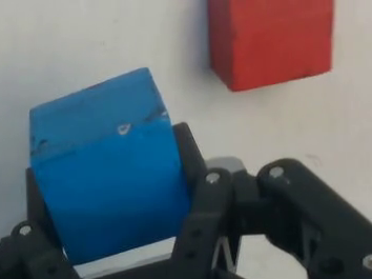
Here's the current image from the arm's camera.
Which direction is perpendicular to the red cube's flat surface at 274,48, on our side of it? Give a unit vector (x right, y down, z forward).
[0.18, 0.39, -0.90]

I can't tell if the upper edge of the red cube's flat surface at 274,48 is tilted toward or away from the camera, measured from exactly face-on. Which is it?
toward

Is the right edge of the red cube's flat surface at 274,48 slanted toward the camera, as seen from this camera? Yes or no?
no

